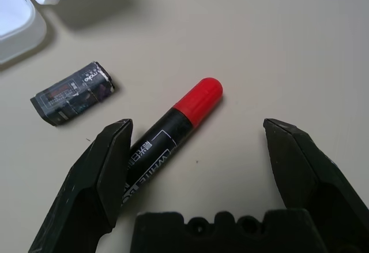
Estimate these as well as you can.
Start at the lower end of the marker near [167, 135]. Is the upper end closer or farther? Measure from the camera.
farther
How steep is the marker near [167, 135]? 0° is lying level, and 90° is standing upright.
1 degree
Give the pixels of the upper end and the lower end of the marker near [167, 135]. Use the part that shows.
[217, 80] and [114, 194]
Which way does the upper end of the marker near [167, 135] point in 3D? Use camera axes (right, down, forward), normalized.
(0.64, -0.72, 0.27)
